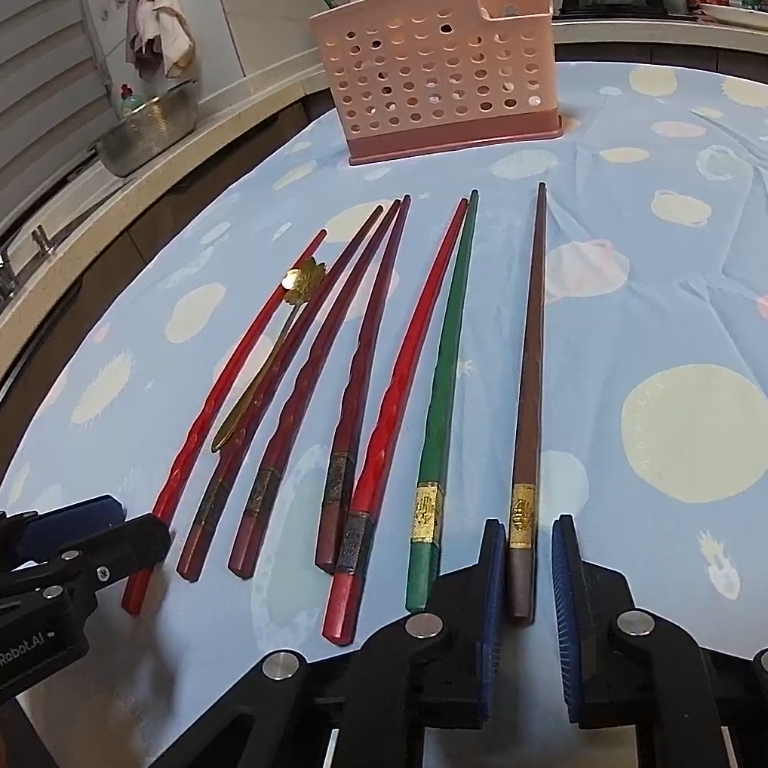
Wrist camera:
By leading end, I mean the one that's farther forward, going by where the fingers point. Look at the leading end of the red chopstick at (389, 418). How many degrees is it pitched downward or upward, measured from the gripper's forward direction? 38 degrees up
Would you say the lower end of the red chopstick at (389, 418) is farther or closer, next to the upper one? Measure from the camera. closer
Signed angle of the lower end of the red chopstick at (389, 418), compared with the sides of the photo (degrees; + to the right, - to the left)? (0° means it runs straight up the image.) -16
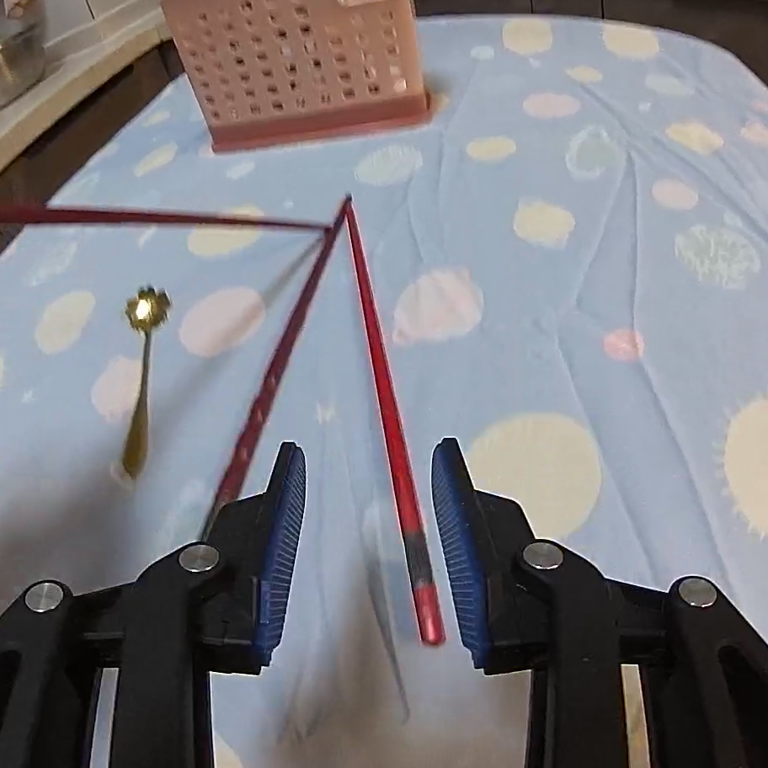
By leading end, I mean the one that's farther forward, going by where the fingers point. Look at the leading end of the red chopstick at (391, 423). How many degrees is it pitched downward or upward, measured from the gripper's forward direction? 31 degrees up
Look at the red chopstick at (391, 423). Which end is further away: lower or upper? upper
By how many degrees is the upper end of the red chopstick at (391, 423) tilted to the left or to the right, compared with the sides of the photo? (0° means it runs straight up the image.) 11 degrees left
